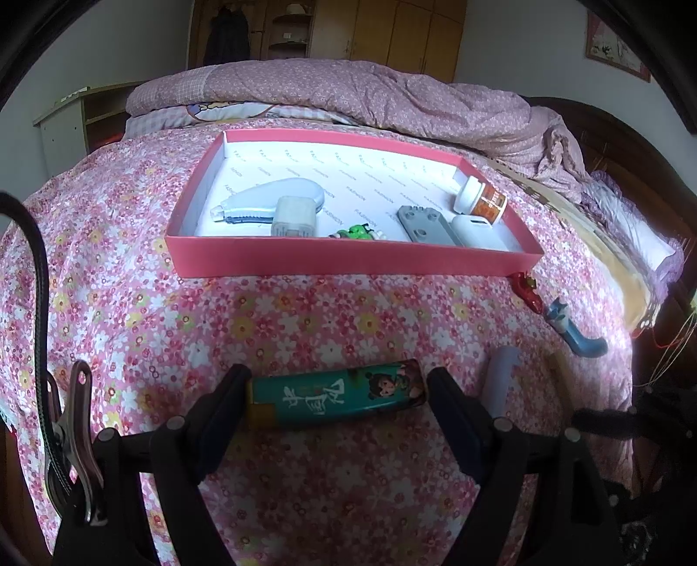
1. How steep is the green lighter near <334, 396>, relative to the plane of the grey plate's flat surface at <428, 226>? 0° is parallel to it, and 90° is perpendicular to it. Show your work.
Ends: right <423, 379>; left <245, 405>
Axis, left to right (right, down, forward): (0.97, -0.07, 0.24)
Other normal: (0.25, -0.56, -0.79)
Result: 5 degrees.
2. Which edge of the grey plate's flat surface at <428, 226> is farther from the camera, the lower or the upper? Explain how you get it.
Normal (right, down, forward): (0.25, -0.56, -0.79)
Result: Upper.
